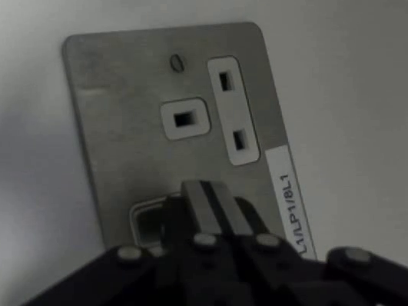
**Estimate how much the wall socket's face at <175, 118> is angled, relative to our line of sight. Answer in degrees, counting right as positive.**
35

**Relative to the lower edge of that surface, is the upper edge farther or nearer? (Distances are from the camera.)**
farther

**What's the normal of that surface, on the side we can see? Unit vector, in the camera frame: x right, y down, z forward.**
(0.60, -0.15, -0.79)

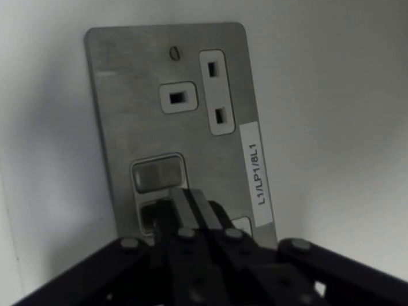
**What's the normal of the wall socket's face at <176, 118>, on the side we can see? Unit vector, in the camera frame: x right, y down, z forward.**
(0.60, -0.06, -0.80)

